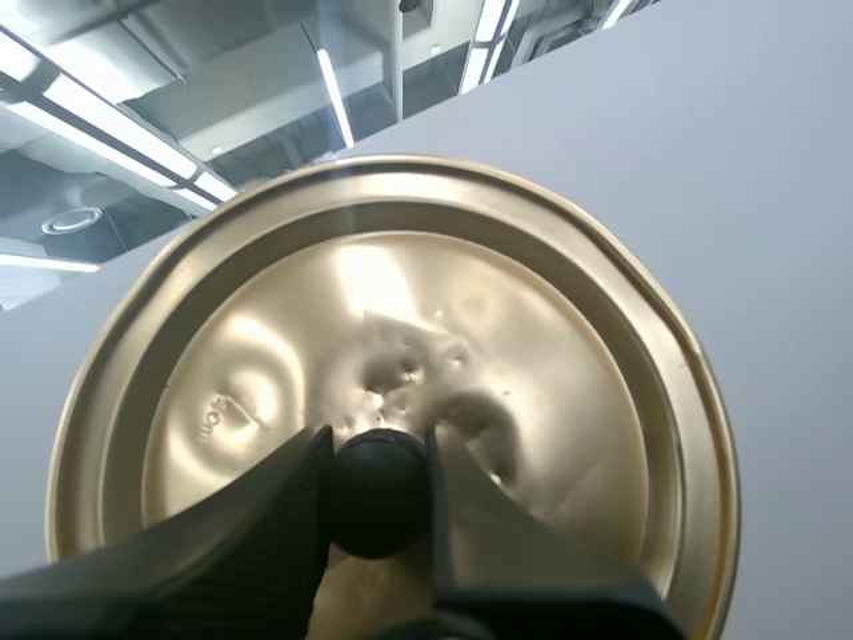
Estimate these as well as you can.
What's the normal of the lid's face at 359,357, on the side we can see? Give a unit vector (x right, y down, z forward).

(-0.03, -0.19, -0.98)

